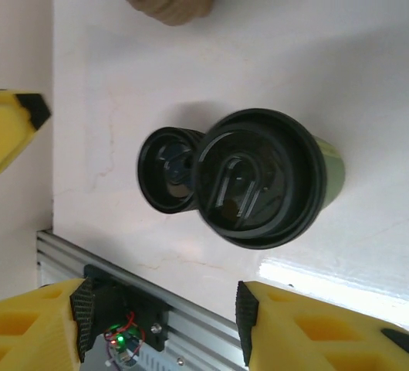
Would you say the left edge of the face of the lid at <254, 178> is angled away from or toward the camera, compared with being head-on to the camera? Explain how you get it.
Normal (right, down, forward): [-0.62, 0.05, -0.79]
Result: Away.

